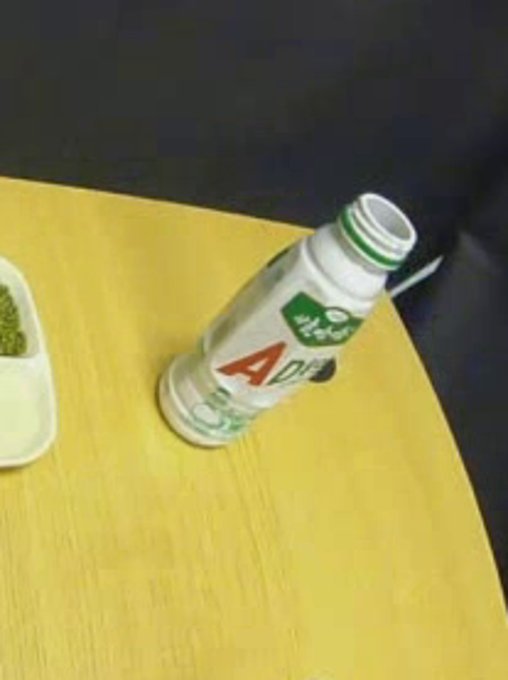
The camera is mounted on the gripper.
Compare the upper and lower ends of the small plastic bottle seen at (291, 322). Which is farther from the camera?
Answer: Lower
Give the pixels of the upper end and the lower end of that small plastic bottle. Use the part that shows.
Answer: (395, 207) and (178, 433)
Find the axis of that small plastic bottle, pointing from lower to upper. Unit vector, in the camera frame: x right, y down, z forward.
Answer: (0.56, -0.63, -0.53)
